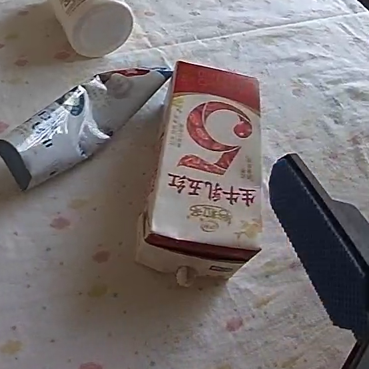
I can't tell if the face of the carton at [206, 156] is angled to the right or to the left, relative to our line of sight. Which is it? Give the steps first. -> Normal (right, down, forward): (0.28, -0.49, -0.83)
Result: Right.
